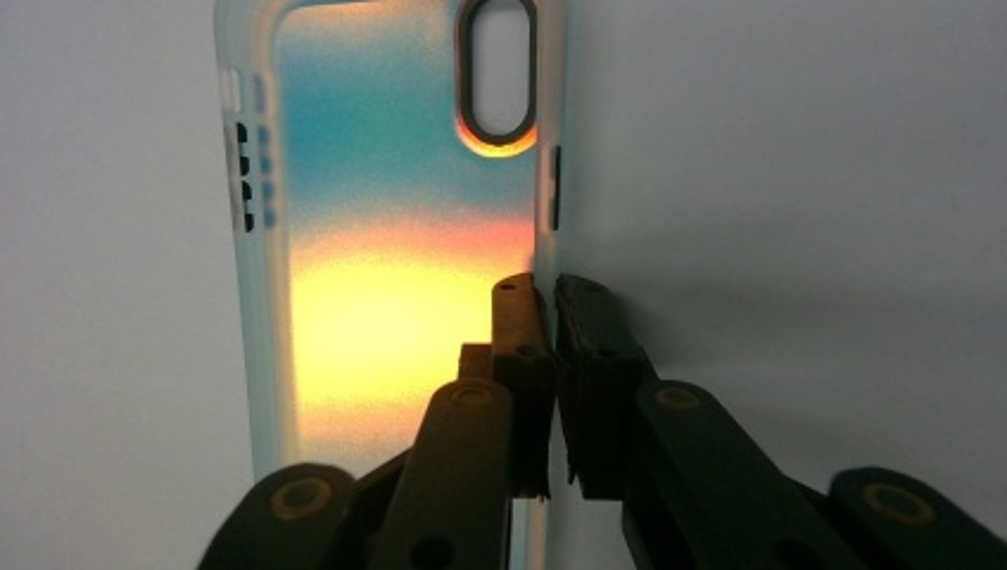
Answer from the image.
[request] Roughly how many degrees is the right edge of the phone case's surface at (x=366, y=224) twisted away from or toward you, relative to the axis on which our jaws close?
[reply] Toward by 16°
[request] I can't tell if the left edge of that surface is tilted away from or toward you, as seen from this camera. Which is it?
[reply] Away
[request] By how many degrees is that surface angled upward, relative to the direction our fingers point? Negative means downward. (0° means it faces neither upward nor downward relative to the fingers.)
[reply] 5
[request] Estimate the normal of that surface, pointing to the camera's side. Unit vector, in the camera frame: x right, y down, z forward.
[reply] [-0.27, 0.21, -0.94]
